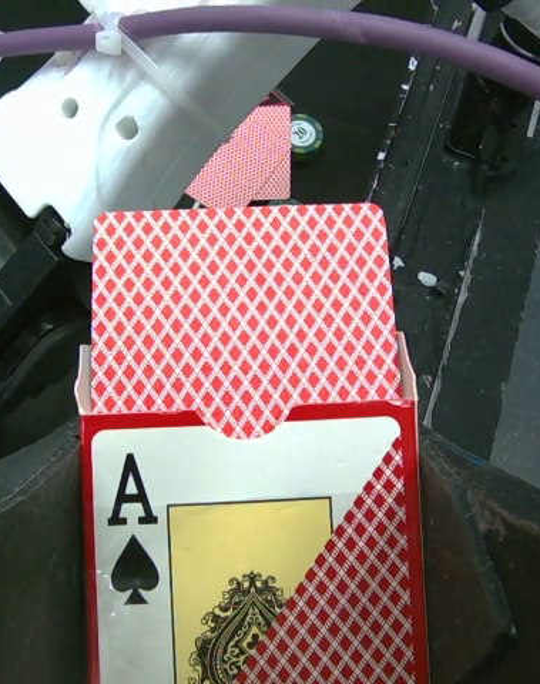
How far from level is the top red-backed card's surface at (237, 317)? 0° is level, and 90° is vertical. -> 4°
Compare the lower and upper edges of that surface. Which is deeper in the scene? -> the upper edge
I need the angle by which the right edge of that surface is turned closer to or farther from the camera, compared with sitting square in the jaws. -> farther from the camera by 1°
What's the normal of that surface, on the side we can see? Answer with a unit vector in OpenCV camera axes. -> [0.04, -0.29, -0.96]
